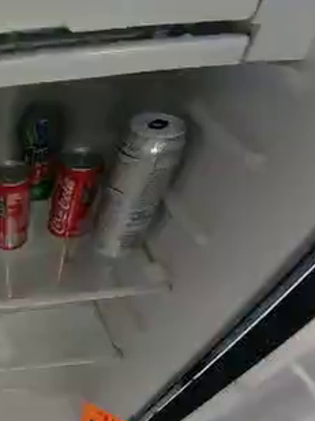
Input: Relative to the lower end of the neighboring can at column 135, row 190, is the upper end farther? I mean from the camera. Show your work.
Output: Ends: upper column 165, row 113; lower column 109, row 255
Axis, lower to upper (right, down, forward): x=0.30, y=-0.84, z=-0.46
Result: no
